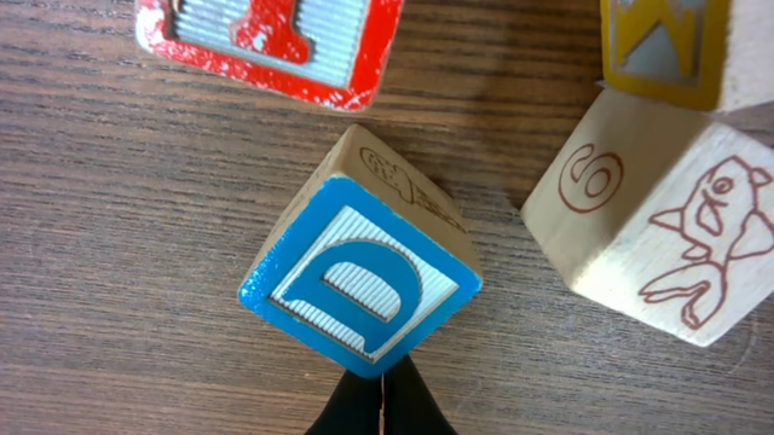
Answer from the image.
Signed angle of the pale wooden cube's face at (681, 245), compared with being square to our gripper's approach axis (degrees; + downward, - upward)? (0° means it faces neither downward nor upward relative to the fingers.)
1
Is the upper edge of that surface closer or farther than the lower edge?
Closer.
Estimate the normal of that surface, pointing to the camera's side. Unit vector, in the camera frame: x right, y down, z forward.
x=-0.02, y=0.43, z=-0.90
